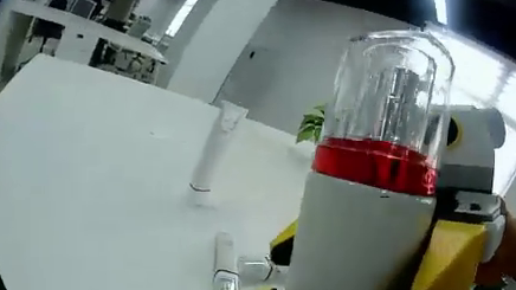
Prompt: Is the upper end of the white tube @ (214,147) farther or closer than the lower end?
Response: closer

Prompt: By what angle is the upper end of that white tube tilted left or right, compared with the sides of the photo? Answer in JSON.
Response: {"direction": "right", "degrees": 25}

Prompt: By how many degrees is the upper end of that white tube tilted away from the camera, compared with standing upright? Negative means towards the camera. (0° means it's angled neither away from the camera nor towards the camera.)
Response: 2

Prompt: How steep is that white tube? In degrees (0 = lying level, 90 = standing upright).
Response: 88°

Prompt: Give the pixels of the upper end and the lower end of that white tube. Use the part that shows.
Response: (236,104) and (195,192)

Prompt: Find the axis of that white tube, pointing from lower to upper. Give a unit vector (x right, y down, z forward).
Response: [0.47, -0.86, -0.20]

